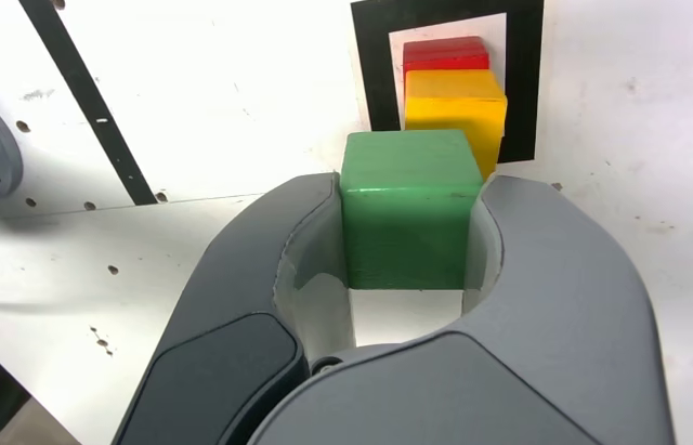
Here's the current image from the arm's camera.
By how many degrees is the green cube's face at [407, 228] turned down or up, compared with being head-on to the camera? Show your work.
Normal (right, down, forward): x=-0.13, y=0.47, z=-0.87
Result: 29 degrees down
